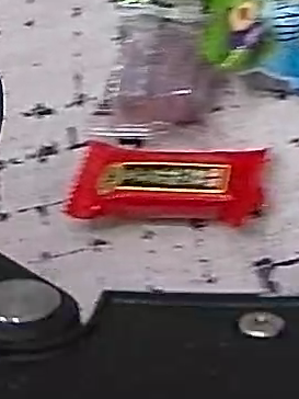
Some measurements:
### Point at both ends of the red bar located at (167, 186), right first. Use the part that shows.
(269, 189) and (65, 179)

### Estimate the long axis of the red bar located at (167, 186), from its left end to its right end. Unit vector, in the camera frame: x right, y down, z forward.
(0.90, 0.05, -0.43)

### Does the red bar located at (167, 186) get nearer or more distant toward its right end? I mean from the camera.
Nearer

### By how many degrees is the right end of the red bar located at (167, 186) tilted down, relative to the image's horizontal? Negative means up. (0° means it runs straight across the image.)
3

